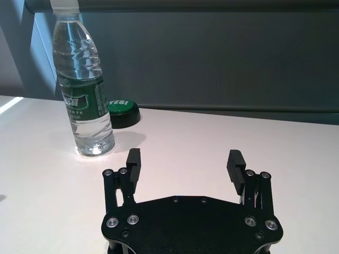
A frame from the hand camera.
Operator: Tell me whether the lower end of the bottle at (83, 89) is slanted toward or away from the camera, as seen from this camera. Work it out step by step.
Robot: Ends: lower (97, 155); upper (67, 13)
Axis, upper to lower (right, down, forward): x=0.02, y=0.89, z=0.45
Result: Away from the camera
